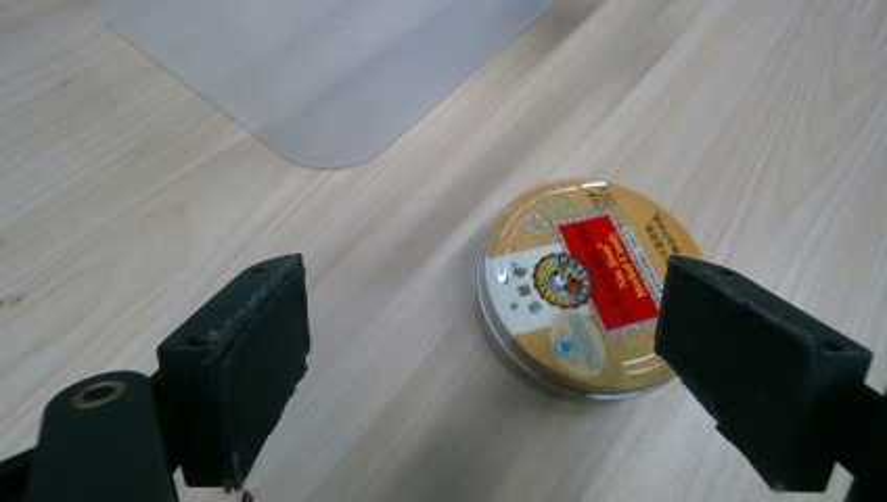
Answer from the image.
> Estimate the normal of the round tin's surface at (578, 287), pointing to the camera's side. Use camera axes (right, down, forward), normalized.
x=0.05, y=-0.48, z=-0.88
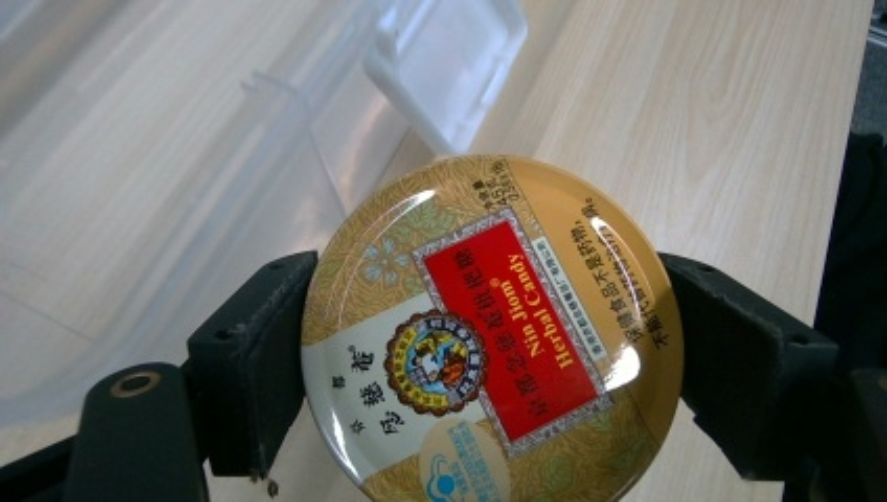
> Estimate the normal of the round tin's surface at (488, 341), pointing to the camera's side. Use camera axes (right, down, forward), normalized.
x=0.00, y=-0.14, z=-0.99
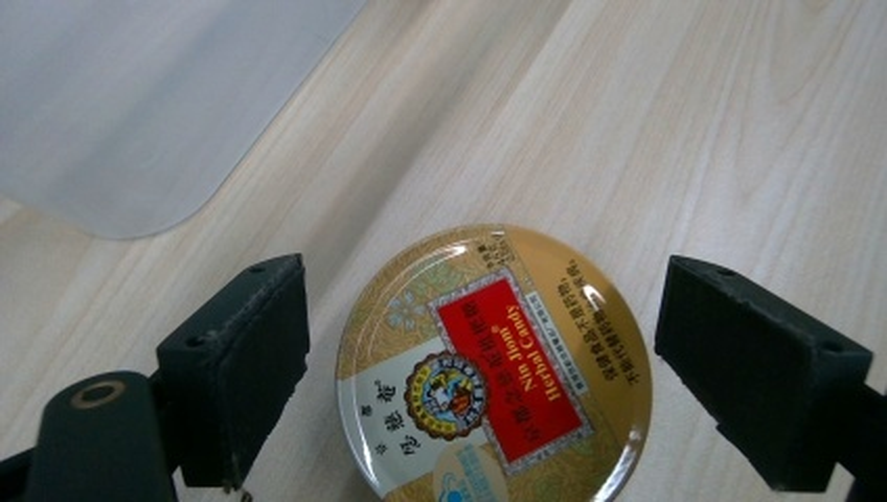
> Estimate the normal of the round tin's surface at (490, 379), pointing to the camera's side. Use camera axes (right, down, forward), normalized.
x=0.02, y=-0.30, z=-0.95
